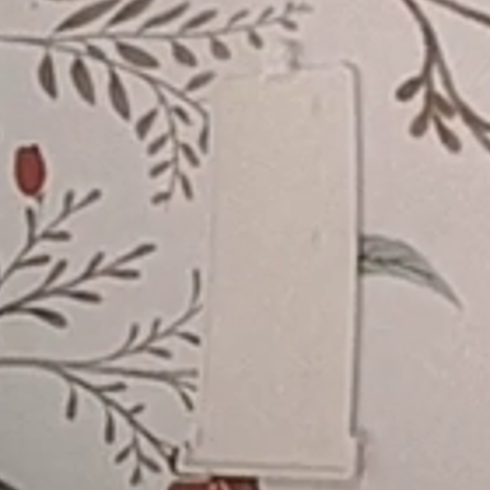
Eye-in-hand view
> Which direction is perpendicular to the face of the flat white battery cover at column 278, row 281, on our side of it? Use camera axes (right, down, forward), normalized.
x=-0.36, y=-0.30, z=-0.88
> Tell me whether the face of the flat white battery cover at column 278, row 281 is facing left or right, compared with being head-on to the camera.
Left
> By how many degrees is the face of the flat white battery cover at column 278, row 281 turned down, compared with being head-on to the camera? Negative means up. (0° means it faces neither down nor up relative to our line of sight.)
-17
